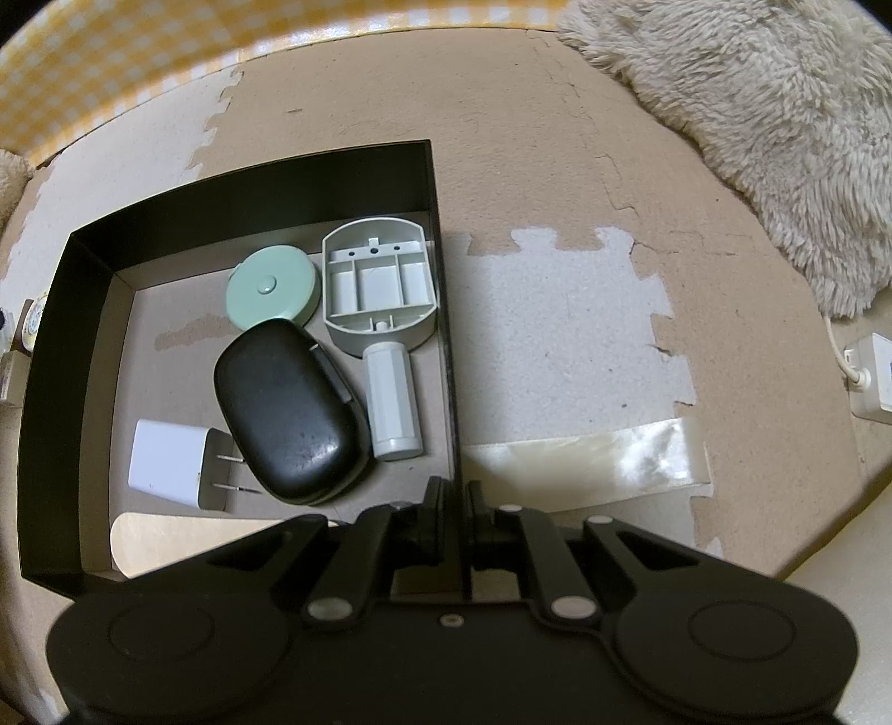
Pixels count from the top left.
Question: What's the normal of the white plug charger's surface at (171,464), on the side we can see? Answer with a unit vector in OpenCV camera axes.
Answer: (-0.01, -0.35, -0.94)

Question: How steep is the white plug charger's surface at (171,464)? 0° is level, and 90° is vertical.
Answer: 0 deg

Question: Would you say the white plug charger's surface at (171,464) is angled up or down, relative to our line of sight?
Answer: up

